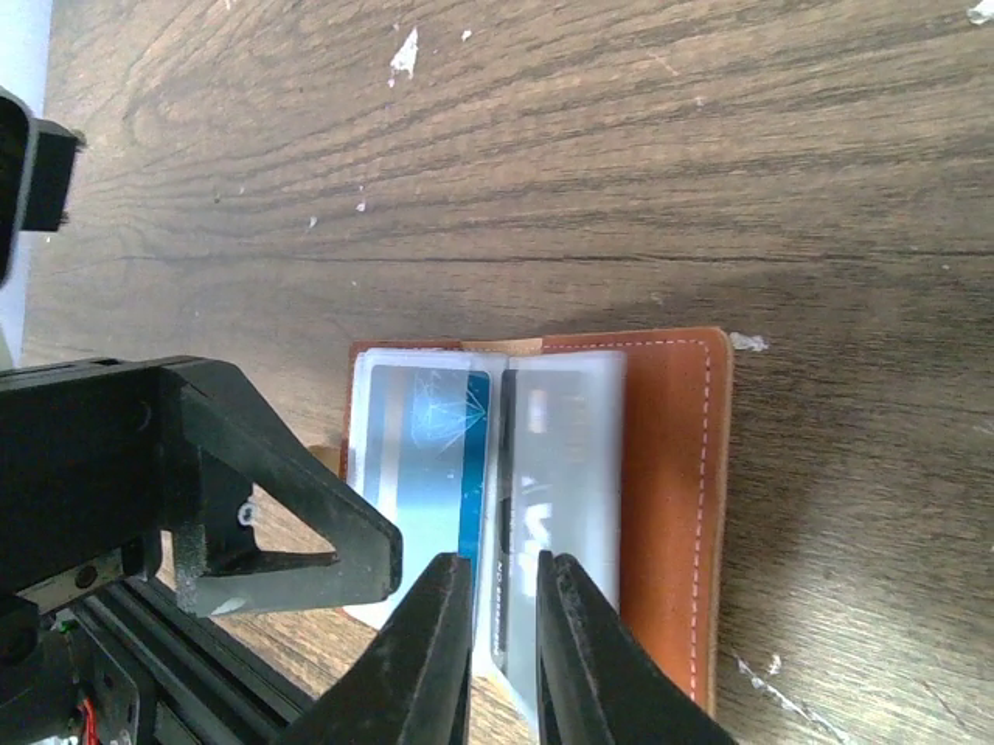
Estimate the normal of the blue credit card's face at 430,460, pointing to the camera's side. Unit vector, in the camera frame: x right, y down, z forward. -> [-0.62, -0.06, -0.79]
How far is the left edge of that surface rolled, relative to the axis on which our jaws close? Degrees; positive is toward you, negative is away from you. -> -37
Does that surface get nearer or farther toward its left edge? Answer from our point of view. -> Farther
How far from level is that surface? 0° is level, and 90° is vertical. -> 1°
